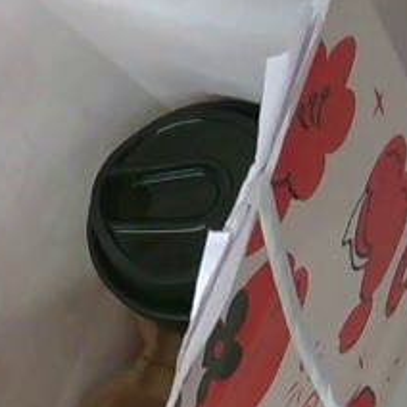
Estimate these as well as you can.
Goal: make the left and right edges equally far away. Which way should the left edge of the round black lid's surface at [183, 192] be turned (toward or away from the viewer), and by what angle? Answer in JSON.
{"turn": "toward", "degrees": 26}

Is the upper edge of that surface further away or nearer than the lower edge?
further away

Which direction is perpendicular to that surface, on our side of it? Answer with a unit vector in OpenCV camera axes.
(-0.38, -0.39, -0.84)

